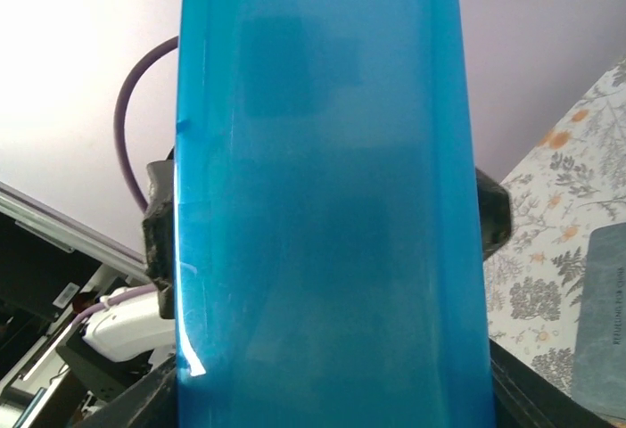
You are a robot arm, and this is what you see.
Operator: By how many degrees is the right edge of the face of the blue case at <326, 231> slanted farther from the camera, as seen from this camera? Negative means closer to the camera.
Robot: -1
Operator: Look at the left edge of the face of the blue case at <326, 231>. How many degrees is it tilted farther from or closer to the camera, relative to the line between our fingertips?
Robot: Closer by 2°.
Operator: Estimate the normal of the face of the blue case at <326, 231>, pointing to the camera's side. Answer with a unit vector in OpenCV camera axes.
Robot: (-0.06, -0.16, -0.99)
